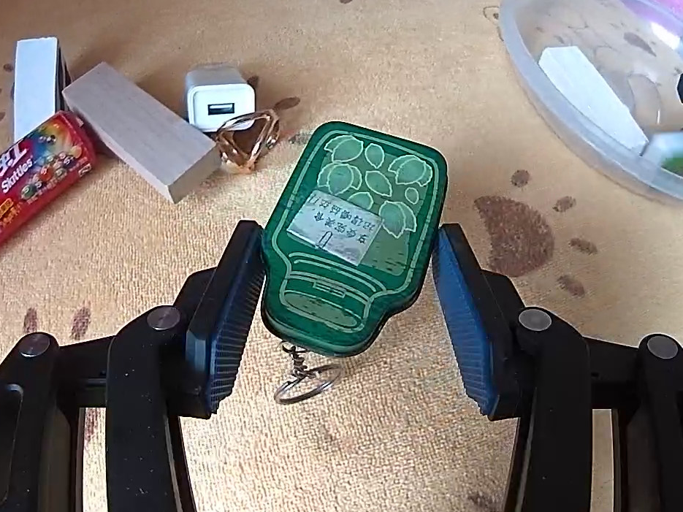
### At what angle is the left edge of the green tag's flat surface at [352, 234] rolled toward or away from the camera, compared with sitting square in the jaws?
Toward by 4°

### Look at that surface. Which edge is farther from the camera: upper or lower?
Upper

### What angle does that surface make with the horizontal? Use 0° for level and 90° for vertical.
3°

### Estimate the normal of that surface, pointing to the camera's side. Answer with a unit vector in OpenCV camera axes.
(0.07, -0.40, -0.91)

